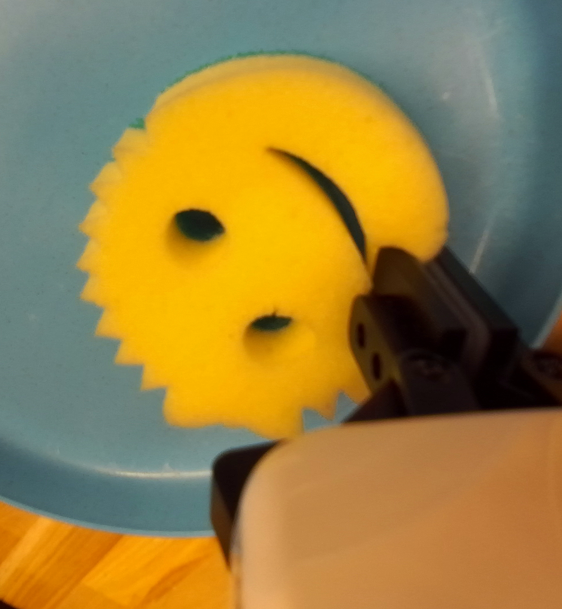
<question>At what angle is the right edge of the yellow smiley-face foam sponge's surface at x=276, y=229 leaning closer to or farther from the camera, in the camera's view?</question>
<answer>0°</answer>
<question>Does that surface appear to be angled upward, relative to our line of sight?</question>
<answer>No</answer>
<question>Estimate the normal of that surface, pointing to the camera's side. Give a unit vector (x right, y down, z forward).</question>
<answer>[0.00, 0.40, -0.92]</answer>
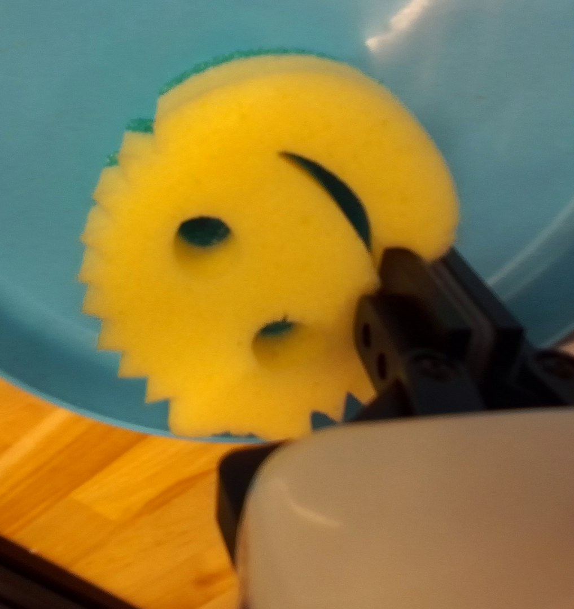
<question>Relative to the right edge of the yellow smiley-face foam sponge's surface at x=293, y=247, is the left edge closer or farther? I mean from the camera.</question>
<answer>Closer</answer>
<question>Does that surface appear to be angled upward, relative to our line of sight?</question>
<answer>No</answer>
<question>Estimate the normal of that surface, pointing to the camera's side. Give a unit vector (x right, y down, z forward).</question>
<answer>[0.13, 0.45, -0.88]</answer>
